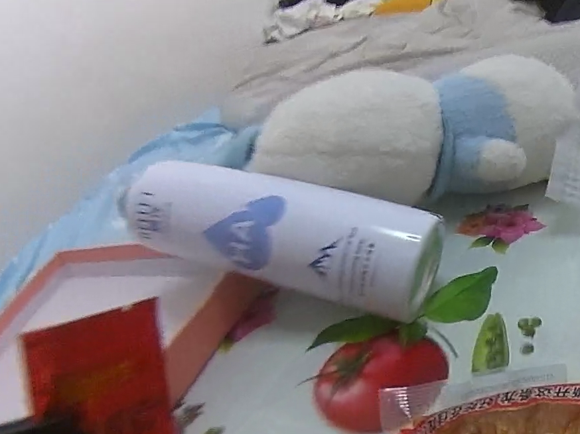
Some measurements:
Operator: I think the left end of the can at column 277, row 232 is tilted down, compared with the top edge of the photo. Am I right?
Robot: No
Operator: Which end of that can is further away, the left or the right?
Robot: Left
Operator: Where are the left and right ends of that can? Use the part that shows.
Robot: column 122, row 193 and column 433, row 280
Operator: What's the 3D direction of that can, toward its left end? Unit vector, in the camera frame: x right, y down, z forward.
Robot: [-0.82, -0.24, 0.52]
